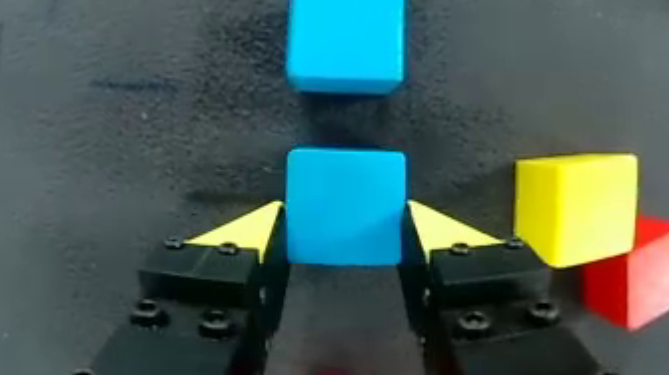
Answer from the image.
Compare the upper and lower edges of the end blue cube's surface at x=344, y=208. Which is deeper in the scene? lower
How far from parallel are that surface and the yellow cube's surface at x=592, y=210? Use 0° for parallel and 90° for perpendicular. 3°
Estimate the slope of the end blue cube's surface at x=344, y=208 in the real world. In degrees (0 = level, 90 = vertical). 2°
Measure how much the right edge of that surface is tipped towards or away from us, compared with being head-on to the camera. away by 2°
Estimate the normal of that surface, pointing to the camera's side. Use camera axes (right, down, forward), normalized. (0.01, 0.11, -0.99)
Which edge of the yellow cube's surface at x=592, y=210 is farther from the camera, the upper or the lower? lower
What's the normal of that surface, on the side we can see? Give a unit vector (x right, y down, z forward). (-0.03, 0.08, -1.00)
